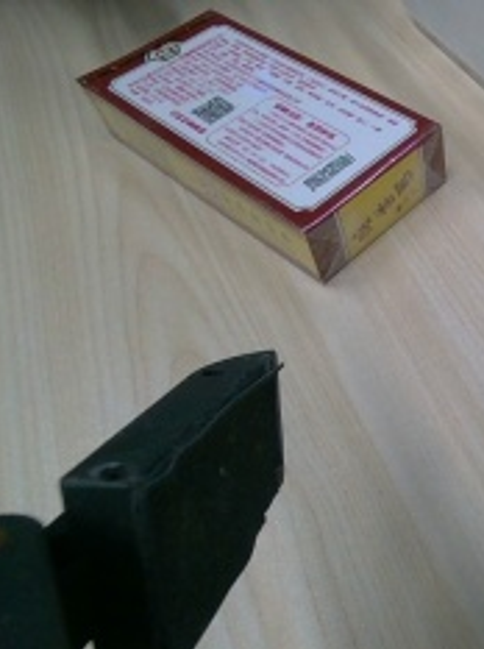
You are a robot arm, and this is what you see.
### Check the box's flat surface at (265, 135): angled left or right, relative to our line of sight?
Left

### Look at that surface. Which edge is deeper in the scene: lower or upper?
Upper

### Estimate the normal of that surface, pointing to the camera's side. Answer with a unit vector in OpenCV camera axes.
x=-0.33, y=-0.57, z=-0.75

